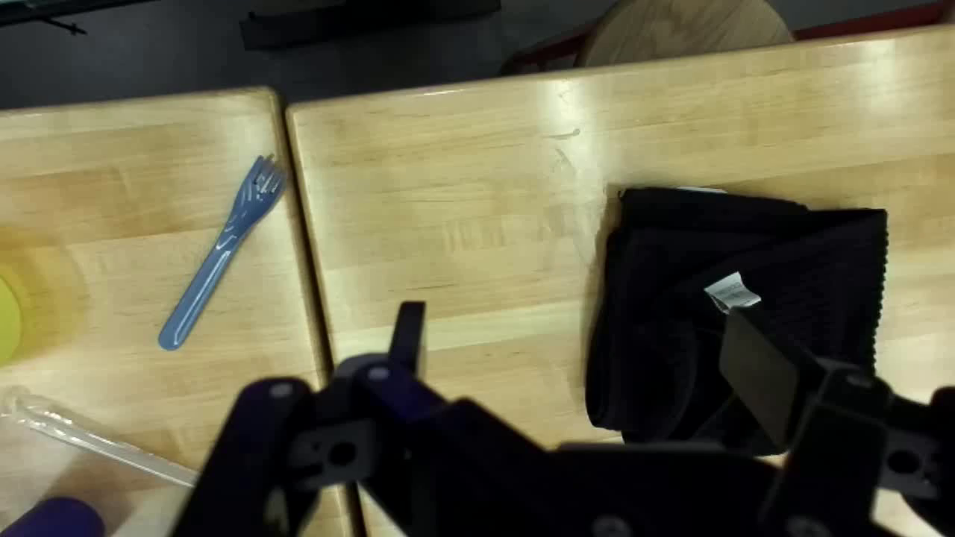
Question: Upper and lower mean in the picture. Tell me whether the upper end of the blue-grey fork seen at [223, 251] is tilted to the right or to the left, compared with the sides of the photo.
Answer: to the right

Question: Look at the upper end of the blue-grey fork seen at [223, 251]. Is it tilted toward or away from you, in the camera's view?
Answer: toward me

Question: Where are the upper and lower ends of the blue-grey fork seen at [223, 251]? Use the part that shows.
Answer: [277, 160] and [165, 349]

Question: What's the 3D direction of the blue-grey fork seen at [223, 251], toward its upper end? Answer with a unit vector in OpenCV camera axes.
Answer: [0.55, -0.82, -0.13]

